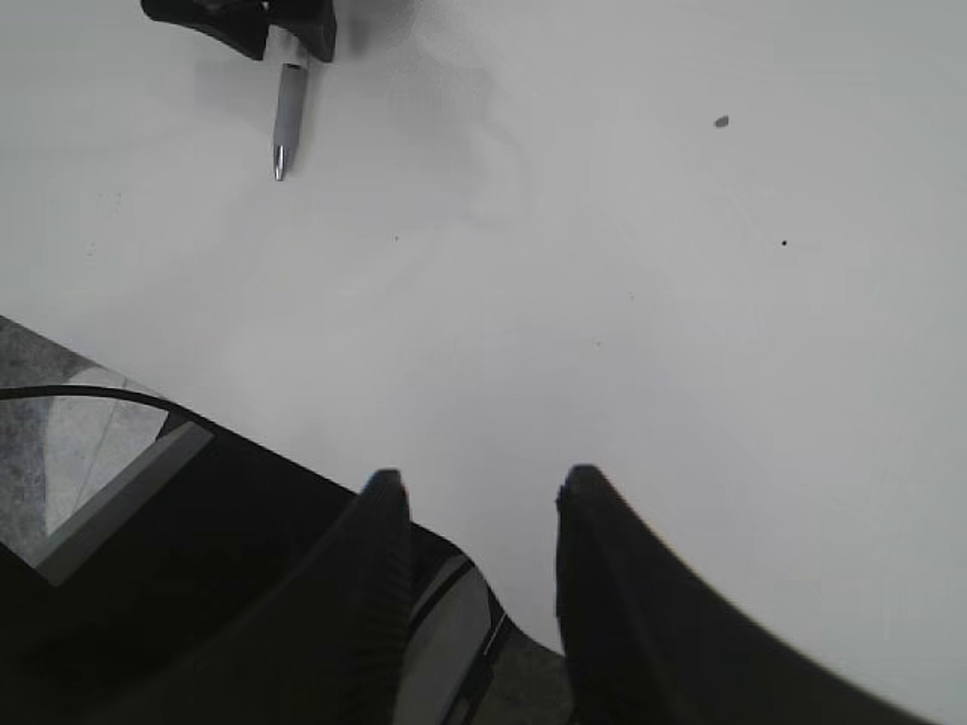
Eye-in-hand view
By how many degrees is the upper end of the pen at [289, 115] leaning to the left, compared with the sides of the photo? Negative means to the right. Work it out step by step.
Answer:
Ends: upper [299, 47]; lower [279, 180]
Result: -9
